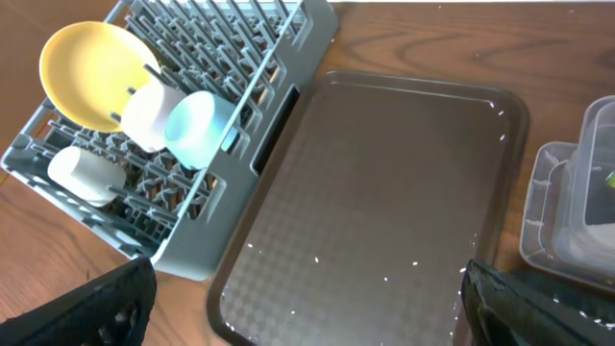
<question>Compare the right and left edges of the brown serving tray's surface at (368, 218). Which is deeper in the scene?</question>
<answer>left</answer>
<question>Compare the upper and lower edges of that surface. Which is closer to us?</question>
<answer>lower</answer>
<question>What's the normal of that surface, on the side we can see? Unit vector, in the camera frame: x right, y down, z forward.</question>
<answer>(-0.35, -0.39, -0.85)</answer>
